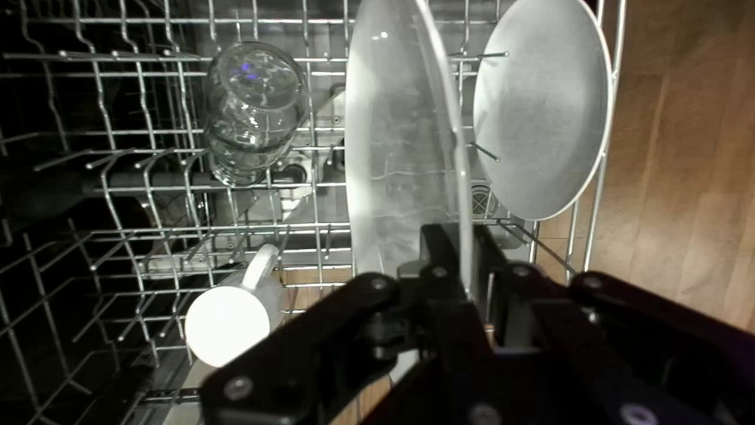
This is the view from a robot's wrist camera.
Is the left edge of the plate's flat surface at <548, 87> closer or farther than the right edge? farther
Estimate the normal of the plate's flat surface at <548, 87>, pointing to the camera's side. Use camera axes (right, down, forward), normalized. x=-0.89, y=0.12, z=-0.44
